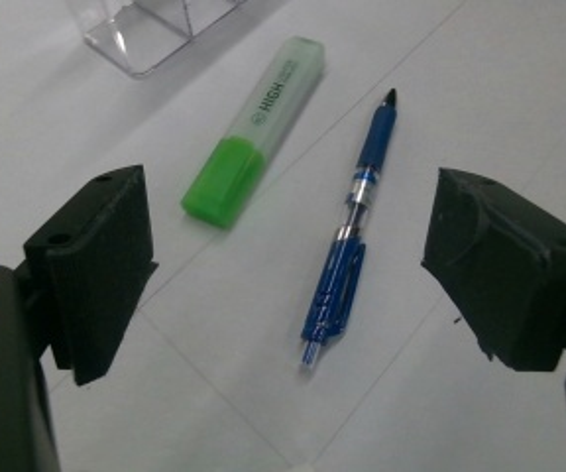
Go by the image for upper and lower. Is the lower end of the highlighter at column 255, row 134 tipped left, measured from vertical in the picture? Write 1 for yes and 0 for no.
1

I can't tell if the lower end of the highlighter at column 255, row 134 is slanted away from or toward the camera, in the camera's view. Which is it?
toward the camera

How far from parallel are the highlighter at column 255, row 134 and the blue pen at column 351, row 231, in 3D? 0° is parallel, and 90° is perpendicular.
9 deg

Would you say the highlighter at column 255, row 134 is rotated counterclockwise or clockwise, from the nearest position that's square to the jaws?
clockwise

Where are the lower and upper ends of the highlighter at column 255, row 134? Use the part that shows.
column 200, row 220 and column 315, row 40

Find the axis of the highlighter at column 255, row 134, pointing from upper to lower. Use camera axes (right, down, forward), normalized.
(-0.44, 0.81, -0.38)

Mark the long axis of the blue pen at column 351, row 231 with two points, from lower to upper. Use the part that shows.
column 313, row 368 and column 391, row 88

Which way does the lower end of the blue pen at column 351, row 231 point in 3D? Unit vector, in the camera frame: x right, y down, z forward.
(-0.30, 0.87, -0.40)

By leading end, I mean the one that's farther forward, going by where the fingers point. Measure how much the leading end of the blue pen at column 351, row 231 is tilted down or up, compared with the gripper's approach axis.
49 deg up

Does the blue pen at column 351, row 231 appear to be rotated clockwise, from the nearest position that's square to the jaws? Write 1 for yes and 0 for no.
1

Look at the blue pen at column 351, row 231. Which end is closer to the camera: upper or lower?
the lower end

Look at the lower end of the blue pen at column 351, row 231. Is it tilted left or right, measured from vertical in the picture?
left

